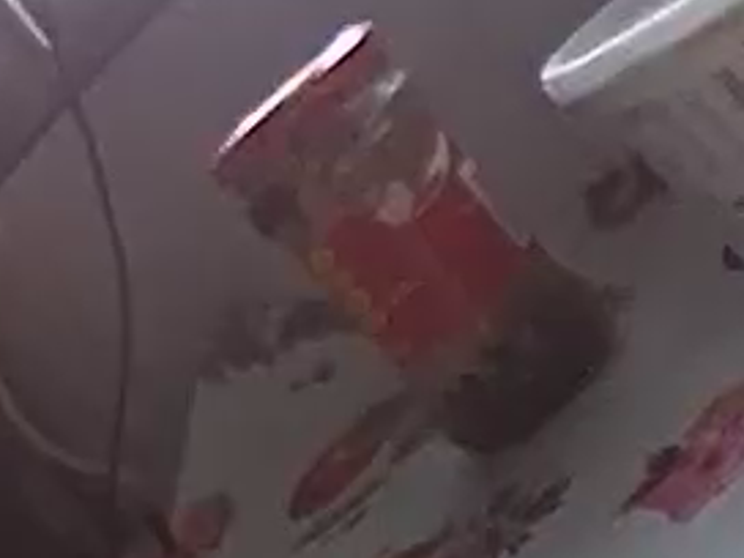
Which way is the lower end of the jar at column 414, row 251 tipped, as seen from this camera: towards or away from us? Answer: away from us
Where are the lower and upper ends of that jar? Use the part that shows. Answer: column 555, row 415 and column 277, row 86
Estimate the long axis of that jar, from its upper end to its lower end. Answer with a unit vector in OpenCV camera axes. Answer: [0.66, 0.73, 0.16]
